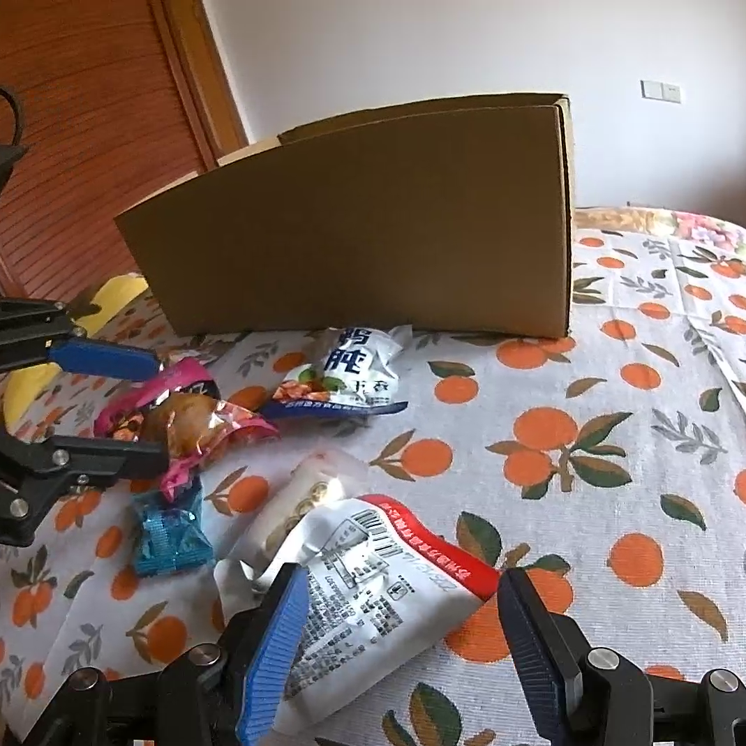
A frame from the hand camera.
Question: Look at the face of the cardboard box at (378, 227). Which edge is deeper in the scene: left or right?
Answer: left

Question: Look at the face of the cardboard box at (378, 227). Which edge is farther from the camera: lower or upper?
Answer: lower

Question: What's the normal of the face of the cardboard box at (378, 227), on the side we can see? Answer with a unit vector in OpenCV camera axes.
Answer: (-0.36, 0.66, -0.65)

